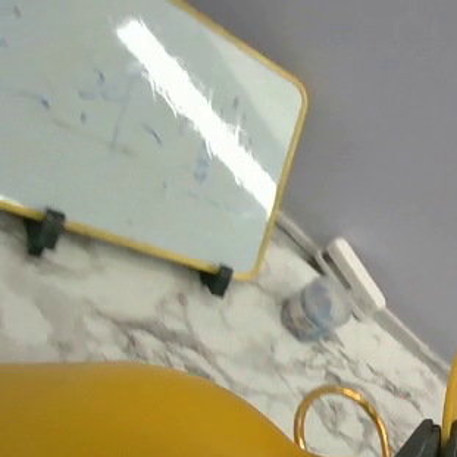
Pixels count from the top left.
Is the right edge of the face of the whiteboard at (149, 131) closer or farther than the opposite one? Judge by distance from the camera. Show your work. Normal (right, down, forward): [0.48, 0.05, -0.87]
Result: farther
